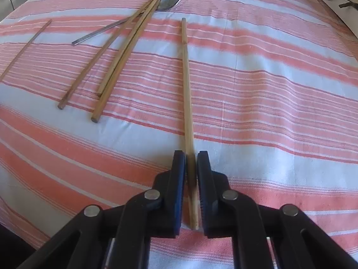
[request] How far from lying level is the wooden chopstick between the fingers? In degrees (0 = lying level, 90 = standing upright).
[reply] 2°
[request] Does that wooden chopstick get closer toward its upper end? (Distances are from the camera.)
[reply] no
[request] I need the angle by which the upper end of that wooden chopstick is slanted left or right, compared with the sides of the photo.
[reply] 3° left
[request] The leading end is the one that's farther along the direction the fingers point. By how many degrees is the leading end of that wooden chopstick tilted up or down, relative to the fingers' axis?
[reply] 35° up
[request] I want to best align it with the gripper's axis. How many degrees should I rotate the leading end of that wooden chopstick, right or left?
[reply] turn it 3° right
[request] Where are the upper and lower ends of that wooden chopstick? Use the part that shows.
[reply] (183,18) and (195,229)
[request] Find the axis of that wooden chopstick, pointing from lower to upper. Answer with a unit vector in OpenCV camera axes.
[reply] x=-0.02, y=-0.86, z=0.52
